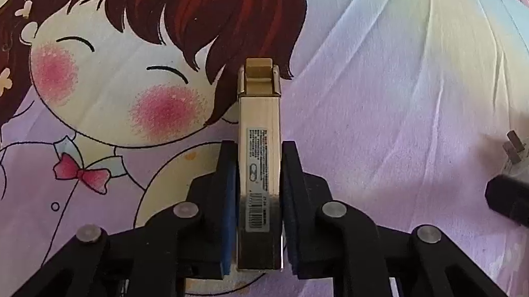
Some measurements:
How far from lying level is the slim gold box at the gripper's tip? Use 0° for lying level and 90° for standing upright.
0°

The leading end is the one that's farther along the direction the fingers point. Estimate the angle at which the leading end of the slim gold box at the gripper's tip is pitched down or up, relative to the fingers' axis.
47° up

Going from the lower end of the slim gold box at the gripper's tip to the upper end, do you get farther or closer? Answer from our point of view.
Farther

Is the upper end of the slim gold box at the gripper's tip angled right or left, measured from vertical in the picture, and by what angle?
0°

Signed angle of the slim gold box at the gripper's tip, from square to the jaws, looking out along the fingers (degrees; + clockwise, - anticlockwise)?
1

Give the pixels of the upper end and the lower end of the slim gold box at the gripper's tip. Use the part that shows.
x=260, y=57 and x=258, y=269

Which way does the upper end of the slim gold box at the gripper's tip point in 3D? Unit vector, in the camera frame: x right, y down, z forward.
x=0.00, y=-0.97, z=0.24

